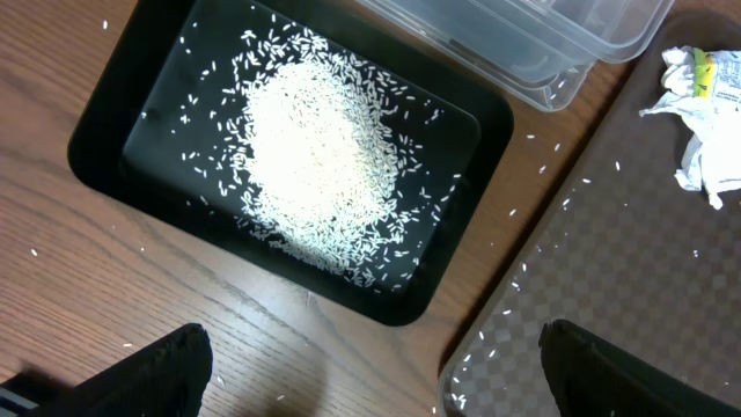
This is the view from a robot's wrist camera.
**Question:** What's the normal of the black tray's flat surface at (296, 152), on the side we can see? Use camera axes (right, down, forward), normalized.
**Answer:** x=0.06, y=0.03, z=-1.00

